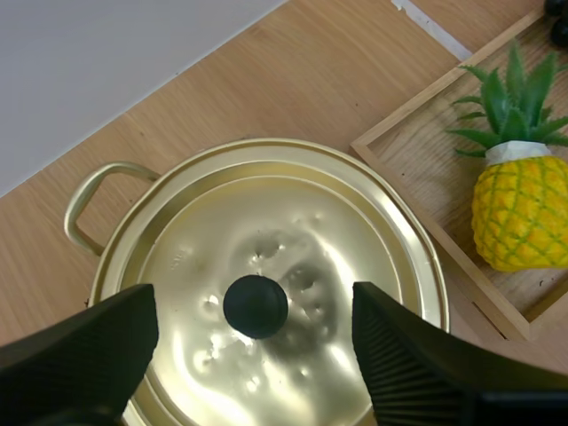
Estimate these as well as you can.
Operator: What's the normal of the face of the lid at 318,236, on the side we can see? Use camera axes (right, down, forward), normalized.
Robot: (-0.10, -0.30, -0.95)
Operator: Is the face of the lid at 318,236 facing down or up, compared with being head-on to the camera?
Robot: up
